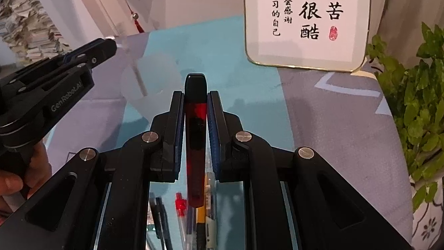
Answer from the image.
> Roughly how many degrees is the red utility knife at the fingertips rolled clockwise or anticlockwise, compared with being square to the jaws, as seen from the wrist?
Anticlockwise by 1°
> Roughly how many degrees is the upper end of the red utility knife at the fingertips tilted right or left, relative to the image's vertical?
0°
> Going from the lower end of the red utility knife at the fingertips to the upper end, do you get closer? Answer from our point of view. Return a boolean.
True
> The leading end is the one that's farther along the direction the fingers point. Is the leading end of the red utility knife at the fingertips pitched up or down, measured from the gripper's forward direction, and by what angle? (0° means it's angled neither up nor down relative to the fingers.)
Up by 70°
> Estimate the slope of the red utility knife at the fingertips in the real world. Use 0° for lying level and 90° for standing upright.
42°
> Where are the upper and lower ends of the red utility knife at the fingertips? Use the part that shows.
(195, 73) and (196, 208)
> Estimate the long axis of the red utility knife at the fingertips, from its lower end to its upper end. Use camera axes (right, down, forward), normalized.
(0.01, -0.96, -0.30)
